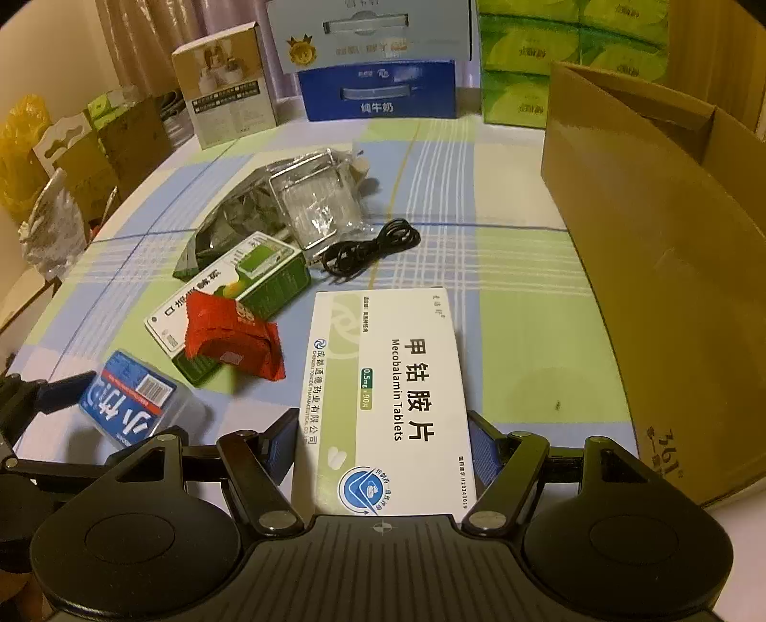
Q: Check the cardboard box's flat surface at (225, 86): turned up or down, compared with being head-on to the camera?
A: Down.
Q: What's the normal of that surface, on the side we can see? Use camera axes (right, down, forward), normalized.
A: (0.21, 0.74, -0.64)
